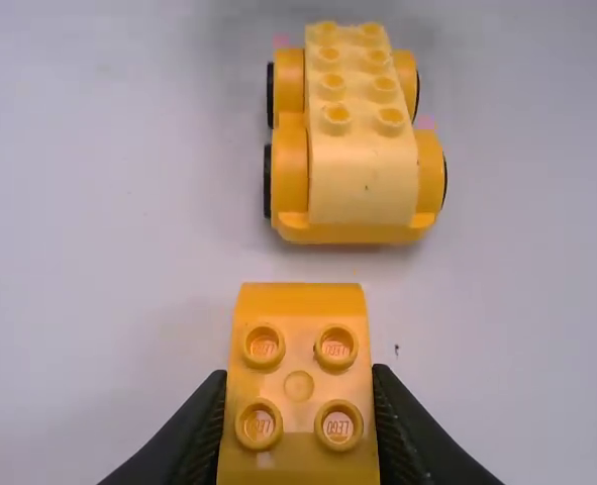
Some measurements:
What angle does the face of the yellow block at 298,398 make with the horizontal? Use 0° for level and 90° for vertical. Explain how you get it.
Normal (right, down, forward): x=-0.01, y=-0.52, z=-0.86
Up: x=0.04, y=-0.54, z=-0.84
Result: 3°.
